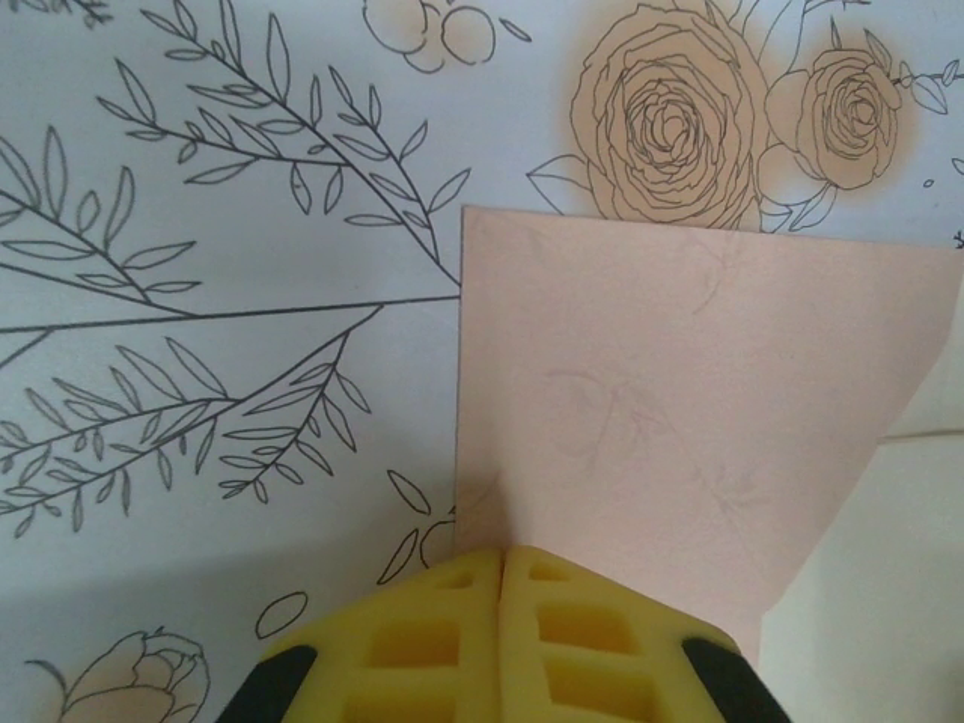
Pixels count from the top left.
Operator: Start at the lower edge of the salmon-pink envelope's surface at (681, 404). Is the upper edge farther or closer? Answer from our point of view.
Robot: closer
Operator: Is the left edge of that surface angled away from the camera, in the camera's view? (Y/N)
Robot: N
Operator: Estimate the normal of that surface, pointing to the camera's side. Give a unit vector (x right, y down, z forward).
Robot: [0.34, 0.11, -0.93]
